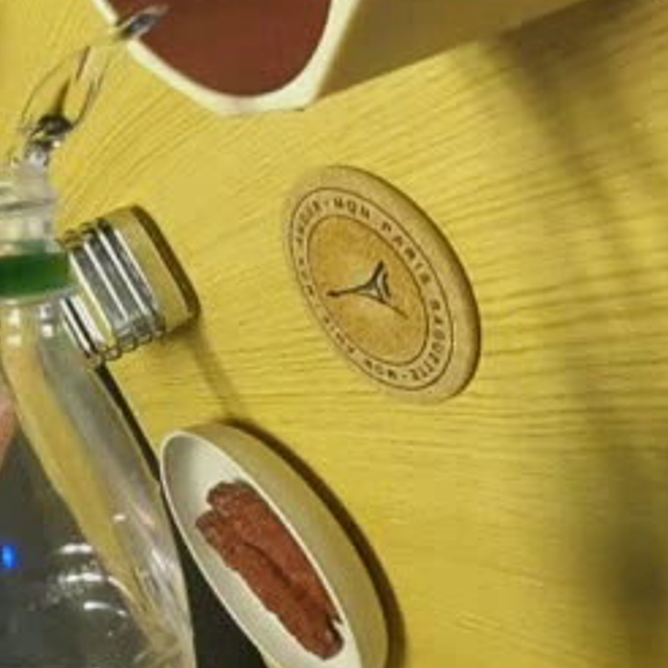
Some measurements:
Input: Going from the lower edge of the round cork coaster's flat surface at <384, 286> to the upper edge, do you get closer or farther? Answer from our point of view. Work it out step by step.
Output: Normal (right, down, forward): (-0.77, 0.40, -0.50)
Result: Closer
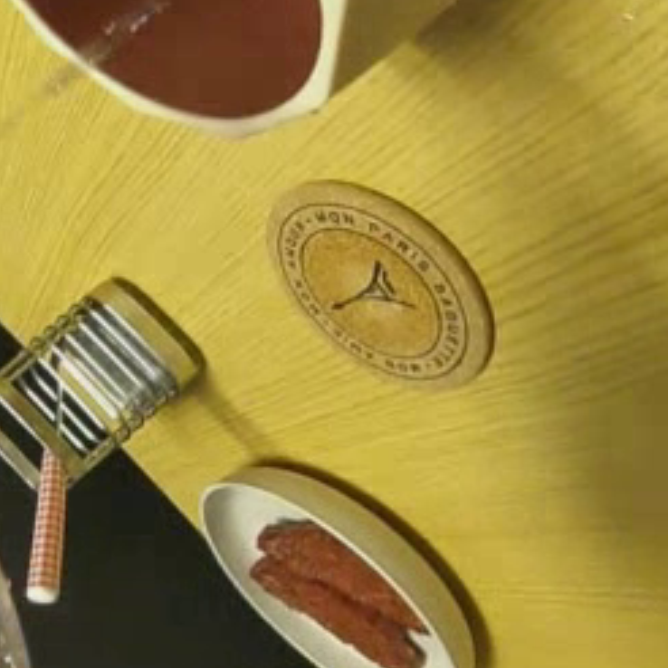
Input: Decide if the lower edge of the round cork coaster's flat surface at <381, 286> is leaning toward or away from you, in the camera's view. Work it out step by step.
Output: Normal (right, down, forward): (-0.61, 0.57, -0.54)
Result: Away from me
